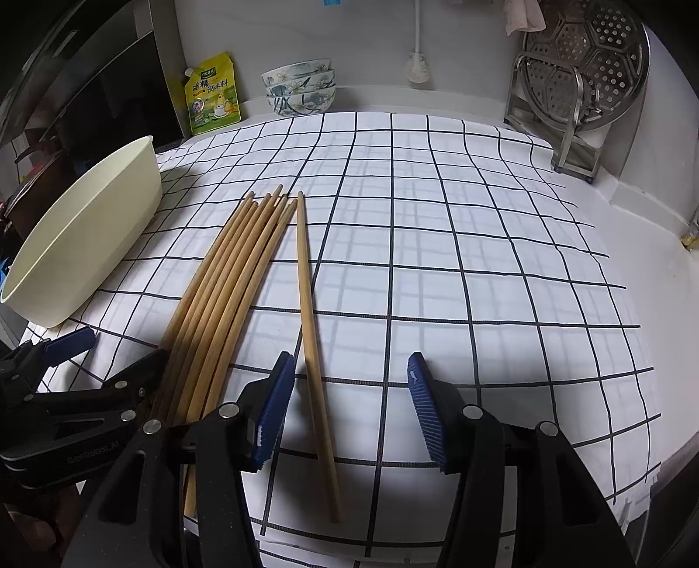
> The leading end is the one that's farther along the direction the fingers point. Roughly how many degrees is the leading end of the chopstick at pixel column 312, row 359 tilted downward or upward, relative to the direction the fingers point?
Up by 39 degrees
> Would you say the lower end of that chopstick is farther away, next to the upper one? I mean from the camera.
Nope
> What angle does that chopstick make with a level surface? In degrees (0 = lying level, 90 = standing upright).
0 degrees
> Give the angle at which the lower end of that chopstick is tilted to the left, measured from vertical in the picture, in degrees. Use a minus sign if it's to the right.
-7
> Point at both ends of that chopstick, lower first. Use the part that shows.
column 337, row 522 and column 299, row 192
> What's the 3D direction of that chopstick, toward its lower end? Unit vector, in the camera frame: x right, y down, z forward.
x=0.17, y=0.76, z=-0.63
